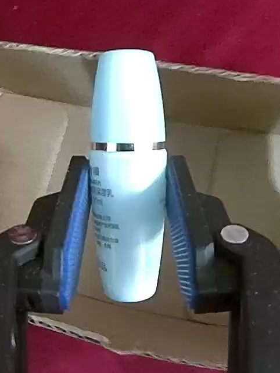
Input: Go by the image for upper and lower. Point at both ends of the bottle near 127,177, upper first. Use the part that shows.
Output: 125,49 and 128,303
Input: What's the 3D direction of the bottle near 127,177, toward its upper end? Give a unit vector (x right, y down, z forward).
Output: [-0.01, -0.97, -0.24]
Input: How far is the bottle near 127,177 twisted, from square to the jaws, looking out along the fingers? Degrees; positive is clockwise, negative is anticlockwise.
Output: -1
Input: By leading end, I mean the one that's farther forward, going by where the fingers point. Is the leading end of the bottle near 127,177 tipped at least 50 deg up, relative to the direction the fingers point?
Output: yes
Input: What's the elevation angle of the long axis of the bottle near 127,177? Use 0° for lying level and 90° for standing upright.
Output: 22 deg
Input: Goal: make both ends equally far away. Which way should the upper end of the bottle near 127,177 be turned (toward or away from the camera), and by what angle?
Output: turn it 14 deg away from the camera
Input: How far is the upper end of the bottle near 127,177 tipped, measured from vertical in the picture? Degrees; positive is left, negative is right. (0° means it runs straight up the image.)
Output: 1
